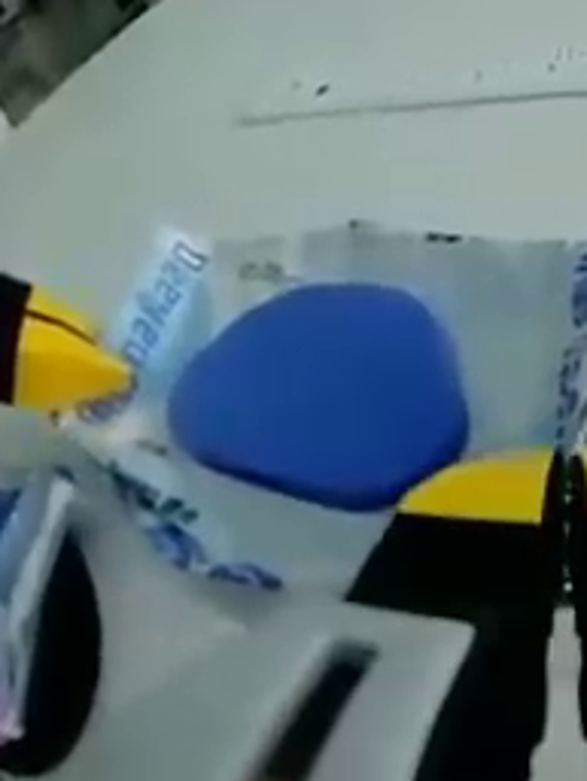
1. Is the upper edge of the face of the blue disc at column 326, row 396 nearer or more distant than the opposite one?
more distant
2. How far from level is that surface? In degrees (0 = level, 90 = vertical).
6 deg
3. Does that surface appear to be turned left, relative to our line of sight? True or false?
true
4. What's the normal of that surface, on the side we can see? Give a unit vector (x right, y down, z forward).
[-0.57, -0.49, -0.65]
